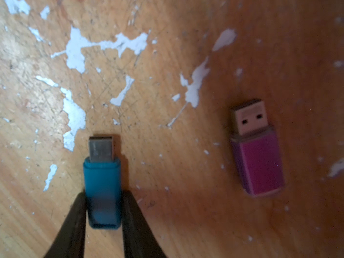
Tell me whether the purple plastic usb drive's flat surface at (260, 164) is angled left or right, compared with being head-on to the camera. Right.
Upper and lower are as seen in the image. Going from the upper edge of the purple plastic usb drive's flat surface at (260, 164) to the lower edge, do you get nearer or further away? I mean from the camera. Further away.
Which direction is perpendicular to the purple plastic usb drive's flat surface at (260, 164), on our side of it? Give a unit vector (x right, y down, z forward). [0.34, 0.37, -0.87]
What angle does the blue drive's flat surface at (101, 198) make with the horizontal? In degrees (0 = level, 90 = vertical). 4°.
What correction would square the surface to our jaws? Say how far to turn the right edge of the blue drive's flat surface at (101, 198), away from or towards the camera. Turn it away from the camera by 3°.
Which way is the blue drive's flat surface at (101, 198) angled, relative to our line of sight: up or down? Down.
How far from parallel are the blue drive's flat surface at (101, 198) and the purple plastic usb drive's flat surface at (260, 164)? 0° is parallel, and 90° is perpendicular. 3°.
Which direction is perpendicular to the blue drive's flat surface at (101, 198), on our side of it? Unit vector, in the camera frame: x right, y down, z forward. [0.30, 0.36, -0.89]
